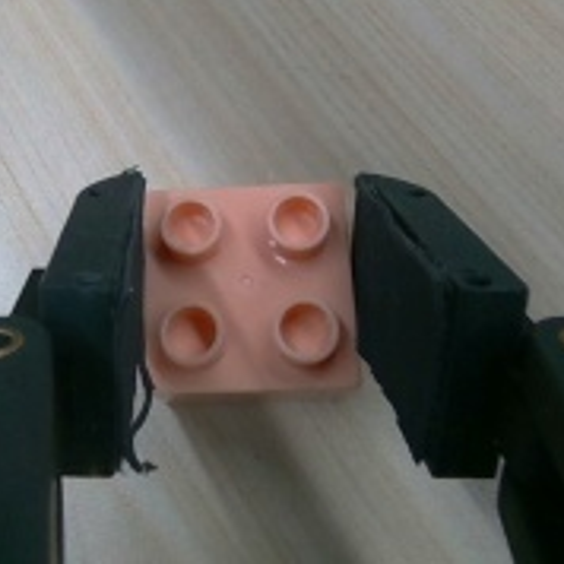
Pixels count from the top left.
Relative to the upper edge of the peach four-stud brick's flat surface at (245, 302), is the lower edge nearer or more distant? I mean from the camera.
Nearer
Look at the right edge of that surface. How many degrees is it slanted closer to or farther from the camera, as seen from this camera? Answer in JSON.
{"direction": "farther", "degrees": 1}
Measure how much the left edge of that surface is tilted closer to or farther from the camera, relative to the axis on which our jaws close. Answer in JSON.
{"direction": "farther", "degrees": 4}
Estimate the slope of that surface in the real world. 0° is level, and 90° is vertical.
3 deg
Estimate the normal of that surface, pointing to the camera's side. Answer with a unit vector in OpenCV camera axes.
x=0.06, y=-0.19, z=-0.98
